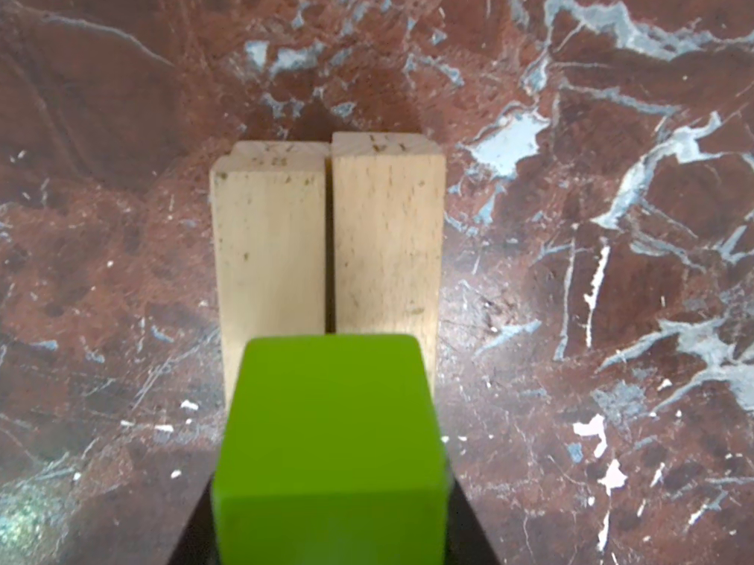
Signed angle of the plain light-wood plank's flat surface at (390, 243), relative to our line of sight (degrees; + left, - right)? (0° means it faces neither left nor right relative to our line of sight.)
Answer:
-10
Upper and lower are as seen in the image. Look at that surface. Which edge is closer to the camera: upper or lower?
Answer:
the upper edge
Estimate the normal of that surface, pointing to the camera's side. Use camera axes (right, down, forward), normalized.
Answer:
x=0.13, y=0.45, z=-0.88
